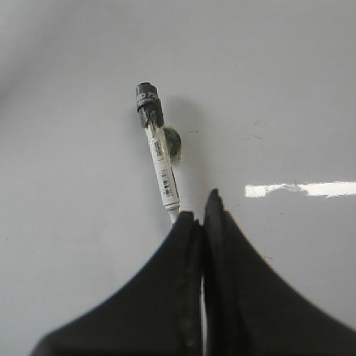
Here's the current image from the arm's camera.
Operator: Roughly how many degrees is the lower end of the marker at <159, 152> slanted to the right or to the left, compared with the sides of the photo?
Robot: Right by 13°.
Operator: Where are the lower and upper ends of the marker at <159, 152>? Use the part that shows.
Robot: <175, 222> and <143, 82>
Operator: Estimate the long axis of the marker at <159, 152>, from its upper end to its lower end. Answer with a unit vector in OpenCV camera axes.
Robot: [0.23, 0.97, -0.01]
